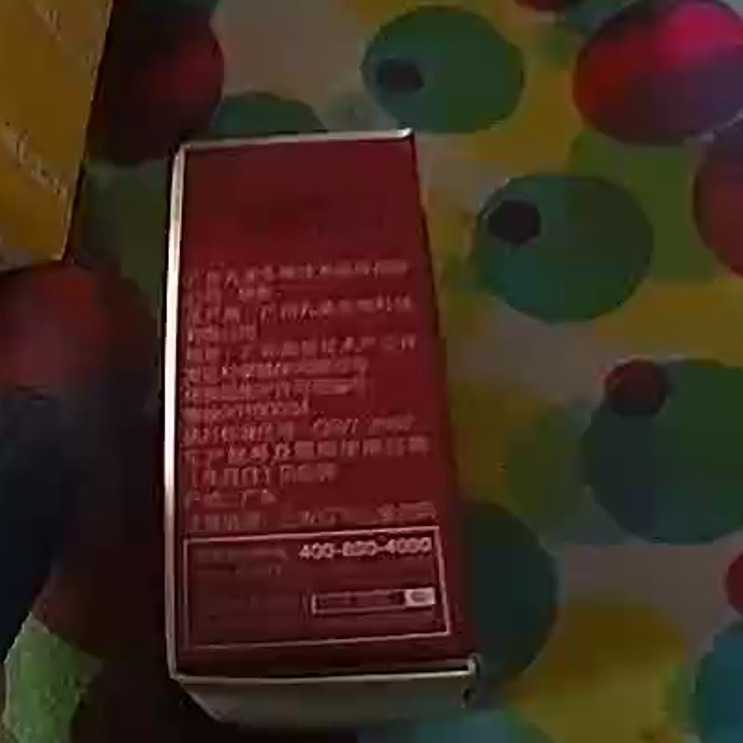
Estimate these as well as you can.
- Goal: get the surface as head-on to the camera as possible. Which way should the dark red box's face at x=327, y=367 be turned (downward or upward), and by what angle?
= turn it down by 27 deg
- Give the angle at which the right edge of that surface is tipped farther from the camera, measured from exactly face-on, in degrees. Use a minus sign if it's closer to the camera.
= -7
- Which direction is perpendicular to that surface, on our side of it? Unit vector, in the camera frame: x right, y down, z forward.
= [-0.08, -0.44, -0.89]
